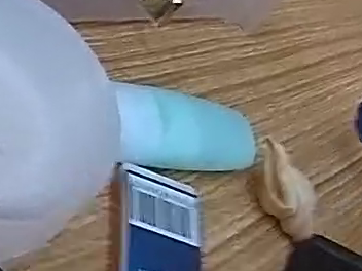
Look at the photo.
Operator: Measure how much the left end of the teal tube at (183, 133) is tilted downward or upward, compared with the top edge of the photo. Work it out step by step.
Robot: Ends: left (105, 115); right (260, 151)
Result: up by 13 degrees
